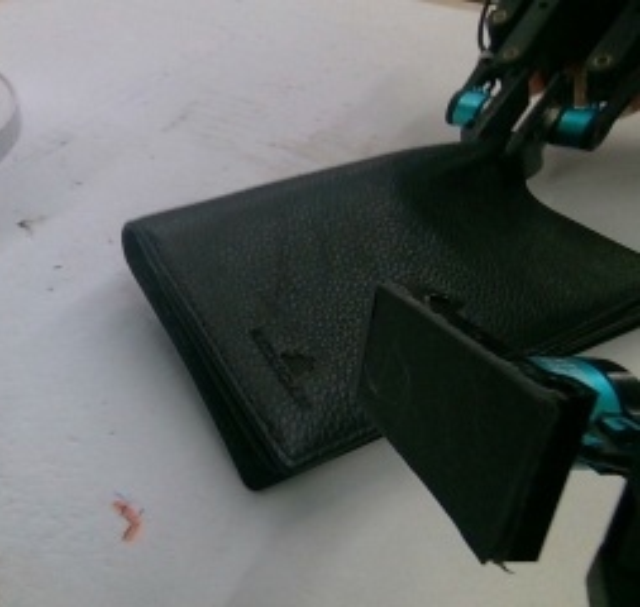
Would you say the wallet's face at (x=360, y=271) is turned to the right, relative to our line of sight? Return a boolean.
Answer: true
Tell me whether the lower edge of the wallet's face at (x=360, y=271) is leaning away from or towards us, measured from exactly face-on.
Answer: towards
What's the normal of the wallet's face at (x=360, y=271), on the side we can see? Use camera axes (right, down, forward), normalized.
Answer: [0.34, -0.62, -0.71]
